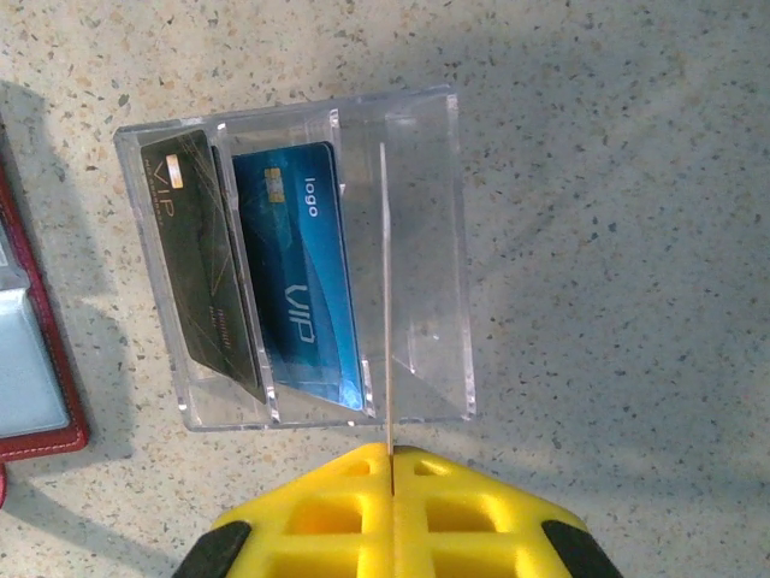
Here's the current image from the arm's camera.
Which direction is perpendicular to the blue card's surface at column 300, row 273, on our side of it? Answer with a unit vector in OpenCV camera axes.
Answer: [-0.61, 0.27, -0.74]
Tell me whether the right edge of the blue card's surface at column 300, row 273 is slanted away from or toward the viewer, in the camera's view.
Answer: toward the viewer
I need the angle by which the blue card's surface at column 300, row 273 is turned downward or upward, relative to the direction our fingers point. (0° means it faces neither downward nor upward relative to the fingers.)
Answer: 6 degrees upward
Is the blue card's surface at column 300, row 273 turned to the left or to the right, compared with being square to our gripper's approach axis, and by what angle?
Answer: 37 degrees to the left
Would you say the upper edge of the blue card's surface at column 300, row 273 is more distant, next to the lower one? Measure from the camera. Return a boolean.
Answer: false
